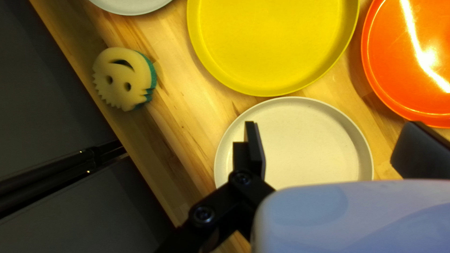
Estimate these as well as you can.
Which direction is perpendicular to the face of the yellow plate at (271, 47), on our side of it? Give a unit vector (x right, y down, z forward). x=-0.18, y=0.14, z=-0.97
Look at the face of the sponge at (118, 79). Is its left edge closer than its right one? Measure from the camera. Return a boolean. False
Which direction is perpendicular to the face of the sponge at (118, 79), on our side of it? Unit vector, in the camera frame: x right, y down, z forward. x=-0.17, y=0.14, z=-0.97
